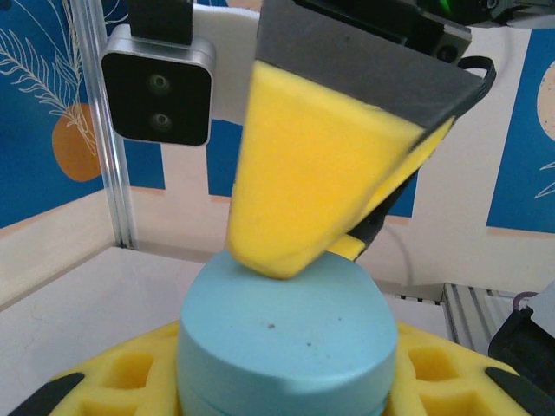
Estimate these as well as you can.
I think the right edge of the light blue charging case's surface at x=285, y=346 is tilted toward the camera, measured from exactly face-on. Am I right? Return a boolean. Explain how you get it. Normal (right, down, forward): (0.10, -0.95, -0.29)
Result: false
